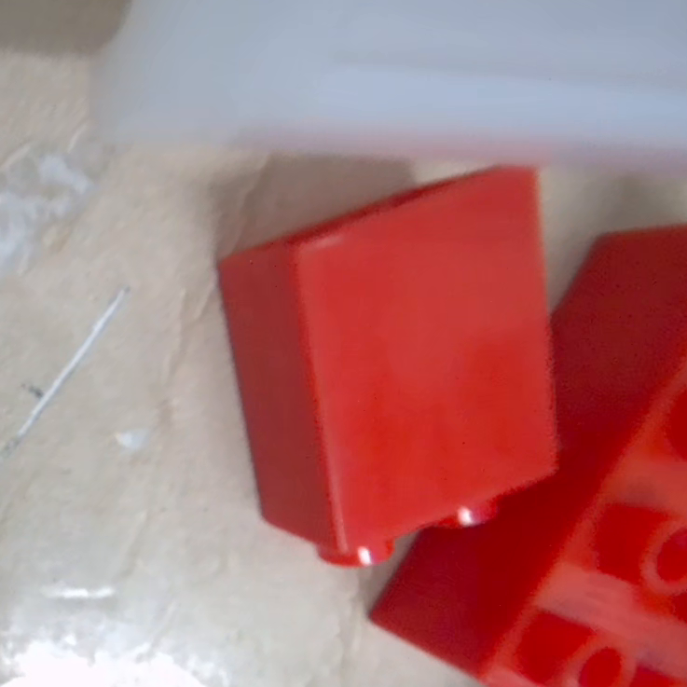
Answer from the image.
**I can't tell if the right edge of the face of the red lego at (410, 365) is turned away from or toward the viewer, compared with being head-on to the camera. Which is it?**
Away from the viewer

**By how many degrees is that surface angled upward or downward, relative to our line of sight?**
6° downward

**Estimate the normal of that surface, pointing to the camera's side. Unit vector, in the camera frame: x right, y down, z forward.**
x=0.65, y=0.04, z=-0.76

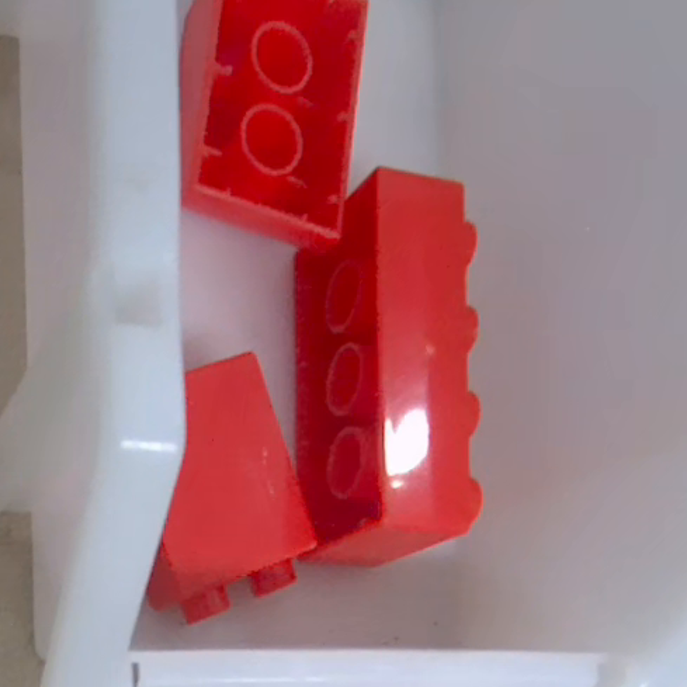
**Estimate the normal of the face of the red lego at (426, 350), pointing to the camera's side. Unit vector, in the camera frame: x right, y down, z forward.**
x=0.47, y=-0.36, z=-0.80

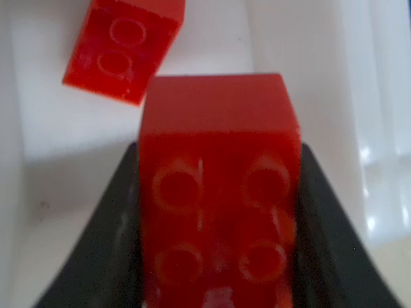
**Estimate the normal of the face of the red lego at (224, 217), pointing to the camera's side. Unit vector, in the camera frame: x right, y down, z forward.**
x=-0.03, y=0.52, z=-0.86

